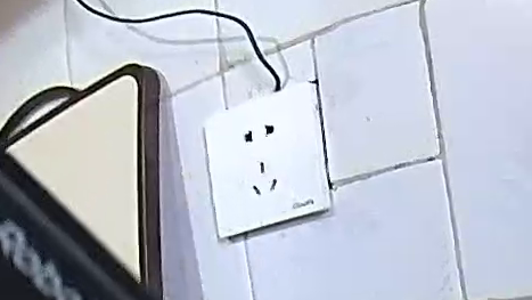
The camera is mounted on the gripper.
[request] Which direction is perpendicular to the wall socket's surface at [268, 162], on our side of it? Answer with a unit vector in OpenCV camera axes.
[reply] (-0.61, -0.10, -0.79)
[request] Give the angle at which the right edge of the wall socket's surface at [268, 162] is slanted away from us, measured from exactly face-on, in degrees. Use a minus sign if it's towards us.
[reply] -37
